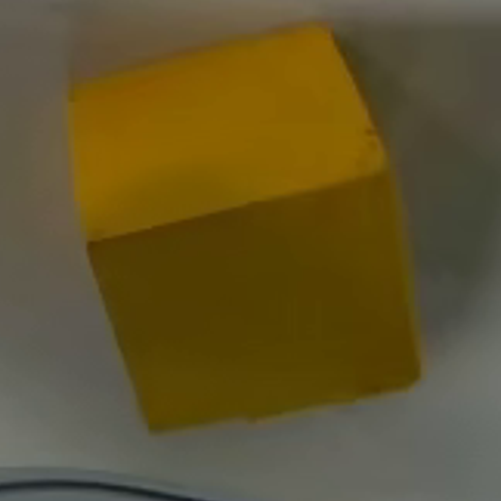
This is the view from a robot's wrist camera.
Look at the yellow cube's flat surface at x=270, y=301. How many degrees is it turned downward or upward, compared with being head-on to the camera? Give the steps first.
Normal (right, down, forward): [0.17, 0.63, -0.76]
Result: 42° downward
